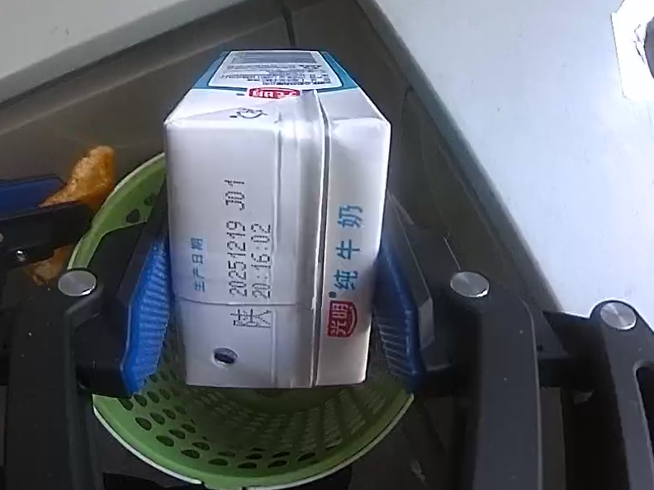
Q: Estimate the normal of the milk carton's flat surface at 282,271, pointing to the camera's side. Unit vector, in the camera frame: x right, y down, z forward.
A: [0.11, 0.48, -0.87]
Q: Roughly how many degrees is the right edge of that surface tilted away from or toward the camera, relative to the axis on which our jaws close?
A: 0 degrees
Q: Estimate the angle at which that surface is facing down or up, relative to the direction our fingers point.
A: Up by 7 degrees
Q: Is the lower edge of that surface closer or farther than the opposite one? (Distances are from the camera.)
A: Farther
